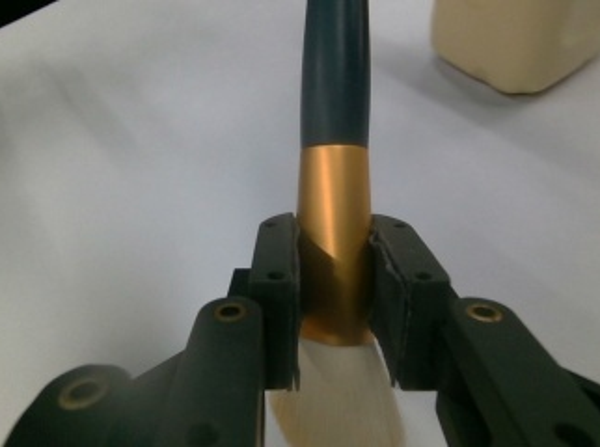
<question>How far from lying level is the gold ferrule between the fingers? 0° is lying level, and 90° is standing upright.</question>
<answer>35 deg</answer>
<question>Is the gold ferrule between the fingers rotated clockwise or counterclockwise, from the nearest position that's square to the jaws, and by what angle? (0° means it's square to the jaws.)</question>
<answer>Counterclockwise by 3 deg</answer>
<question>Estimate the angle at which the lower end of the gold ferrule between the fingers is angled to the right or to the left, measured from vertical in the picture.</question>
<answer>To the right by 2 deg</answer>
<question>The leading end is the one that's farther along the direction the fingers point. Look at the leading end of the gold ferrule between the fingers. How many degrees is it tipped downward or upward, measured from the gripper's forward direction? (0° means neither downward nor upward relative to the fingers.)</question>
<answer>Upward by 73 deg</answer>
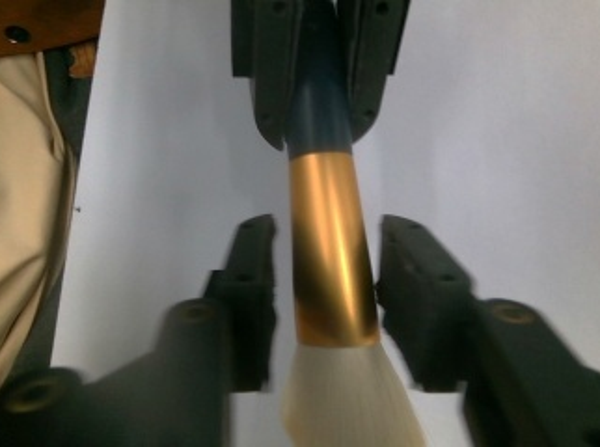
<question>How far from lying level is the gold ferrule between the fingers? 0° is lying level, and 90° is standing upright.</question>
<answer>6 deg</answer>
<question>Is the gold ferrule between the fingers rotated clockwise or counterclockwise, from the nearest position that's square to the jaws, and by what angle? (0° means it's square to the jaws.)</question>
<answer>Counterclockwise by 7 deg</answer>
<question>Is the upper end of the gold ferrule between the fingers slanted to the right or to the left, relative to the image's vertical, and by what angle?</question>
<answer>To the left by 7 deg</answer>
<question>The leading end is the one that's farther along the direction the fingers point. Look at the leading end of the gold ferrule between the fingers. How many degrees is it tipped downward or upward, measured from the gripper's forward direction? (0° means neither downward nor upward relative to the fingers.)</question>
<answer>Upward by 60 deg</answer>
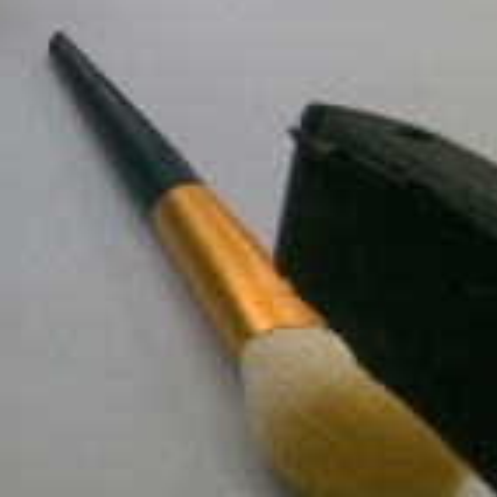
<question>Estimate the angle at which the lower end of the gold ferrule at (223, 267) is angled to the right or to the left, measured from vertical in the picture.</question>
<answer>To the right by 38 deg</answer>
